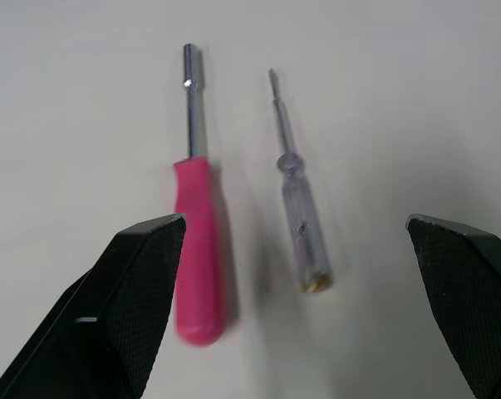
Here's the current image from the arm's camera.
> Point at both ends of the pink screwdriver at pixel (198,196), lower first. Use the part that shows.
(208,344) and (189,44)
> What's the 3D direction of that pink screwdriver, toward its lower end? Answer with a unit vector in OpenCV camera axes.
[0.13, 0.86, -0.49]
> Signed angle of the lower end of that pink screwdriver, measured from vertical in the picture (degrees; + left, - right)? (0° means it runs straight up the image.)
-4
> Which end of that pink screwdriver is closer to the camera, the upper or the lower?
lower
